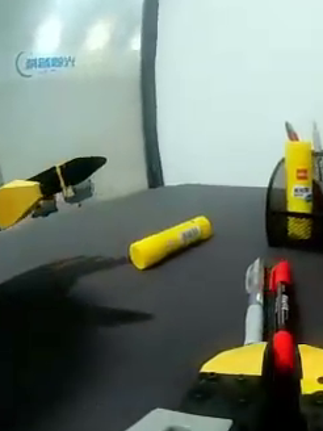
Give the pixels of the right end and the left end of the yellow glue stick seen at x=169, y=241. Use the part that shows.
x=209, y=223 and x=130, y=260
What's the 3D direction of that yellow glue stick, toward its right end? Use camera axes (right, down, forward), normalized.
[0.79, -0.28, 0.55]
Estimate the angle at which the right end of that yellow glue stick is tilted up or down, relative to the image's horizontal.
Up by 25°.
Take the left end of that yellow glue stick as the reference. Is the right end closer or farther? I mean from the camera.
Farther.
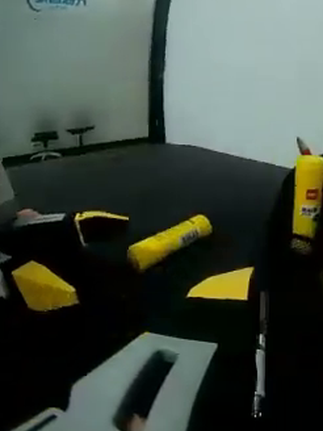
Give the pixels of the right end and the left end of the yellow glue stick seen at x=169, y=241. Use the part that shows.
x=209, y=221 and x=130, y=261
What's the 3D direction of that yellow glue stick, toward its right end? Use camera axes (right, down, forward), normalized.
[0.79, -0.34, 0.51]
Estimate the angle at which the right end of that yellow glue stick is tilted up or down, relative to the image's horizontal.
Up by 27°.
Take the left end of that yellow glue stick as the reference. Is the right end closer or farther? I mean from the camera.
Farther.
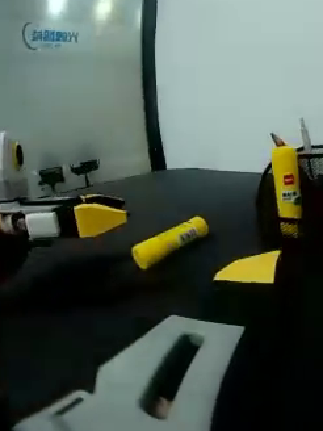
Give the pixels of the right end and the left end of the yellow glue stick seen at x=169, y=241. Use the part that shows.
x=205, y=222 and x=133, y=259
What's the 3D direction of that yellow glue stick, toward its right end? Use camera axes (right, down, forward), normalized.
[0.79, -0.34, 0.51]
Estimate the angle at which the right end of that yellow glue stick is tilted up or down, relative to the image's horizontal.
Up by 27°.
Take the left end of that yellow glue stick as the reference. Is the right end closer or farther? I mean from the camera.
Farther.
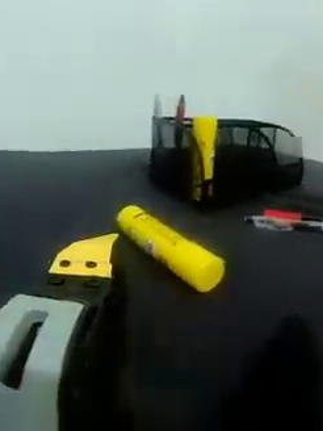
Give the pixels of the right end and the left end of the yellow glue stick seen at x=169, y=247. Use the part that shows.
x=220, y=281 and x=121, y=210
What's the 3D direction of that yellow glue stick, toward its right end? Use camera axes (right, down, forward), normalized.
[0.57, 0.37, -0.73]
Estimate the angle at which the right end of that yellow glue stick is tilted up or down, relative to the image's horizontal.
Down by 36°.
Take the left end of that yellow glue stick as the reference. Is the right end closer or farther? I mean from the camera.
Closer.
